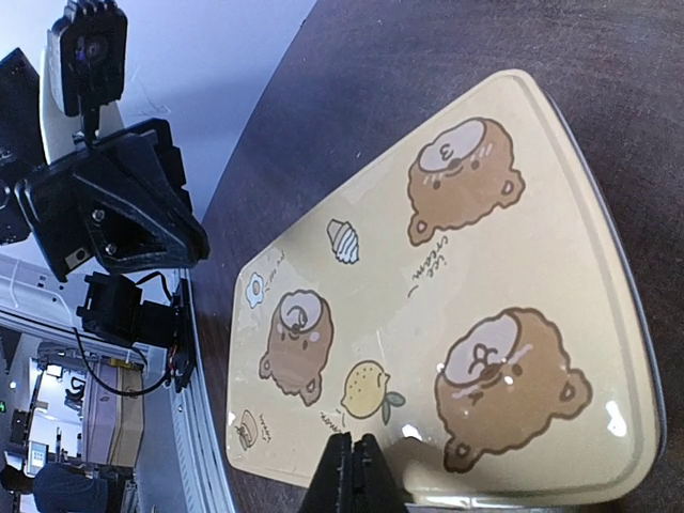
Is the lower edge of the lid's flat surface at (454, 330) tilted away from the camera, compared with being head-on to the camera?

No.

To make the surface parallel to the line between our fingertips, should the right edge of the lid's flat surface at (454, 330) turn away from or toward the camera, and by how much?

Turn it away from the camera by 50 deg.

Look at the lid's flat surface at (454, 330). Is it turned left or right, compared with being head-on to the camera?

Left.

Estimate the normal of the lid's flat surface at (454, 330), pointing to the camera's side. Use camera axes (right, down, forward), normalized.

(-0.78, -0.26, -0.56)

